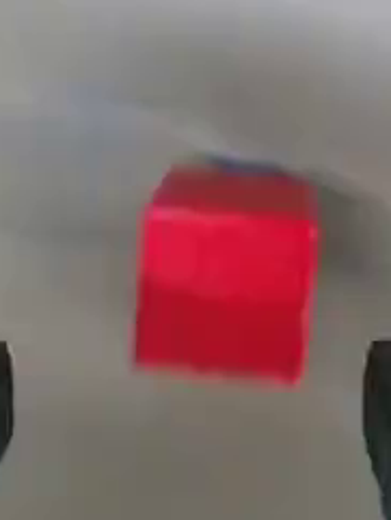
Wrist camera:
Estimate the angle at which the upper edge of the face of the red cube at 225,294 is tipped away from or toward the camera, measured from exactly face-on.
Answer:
toward by 20 degrees
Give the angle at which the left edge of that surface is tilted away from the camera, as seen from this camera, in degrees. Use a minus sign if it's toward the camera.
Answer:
5
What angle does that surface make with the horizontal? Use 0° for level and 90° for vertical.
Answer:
0 degrees
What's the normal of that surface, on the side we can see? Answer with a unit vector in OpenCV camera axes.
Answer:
x=-0.12, y=0.30, z=-0.95
